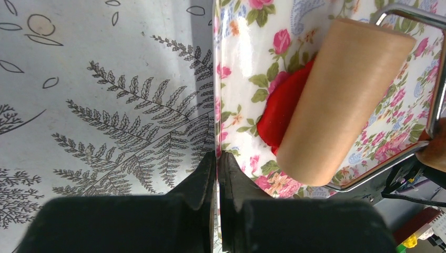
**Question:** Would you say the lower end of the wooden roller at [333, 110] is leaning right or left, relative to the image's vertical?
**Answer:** Left.

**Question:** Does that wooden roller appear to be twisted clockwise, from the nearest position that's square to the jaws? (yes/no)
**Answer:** Yes.

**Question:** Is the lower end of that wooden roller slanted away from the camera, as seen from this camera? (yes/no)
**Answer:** Yes.

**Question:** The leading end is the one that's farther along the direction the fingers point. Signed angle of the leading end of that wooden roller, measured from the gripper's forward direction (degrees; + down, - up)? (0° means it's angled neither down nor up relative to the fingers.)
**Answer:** -71

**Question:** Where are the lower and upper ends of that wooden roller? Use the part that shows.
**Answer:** [296, 180] and [377, 26]

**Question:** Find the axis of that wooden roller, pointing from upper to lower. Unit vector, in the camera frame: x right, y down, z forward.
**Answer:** [-0.22, 0.84, 0.49]

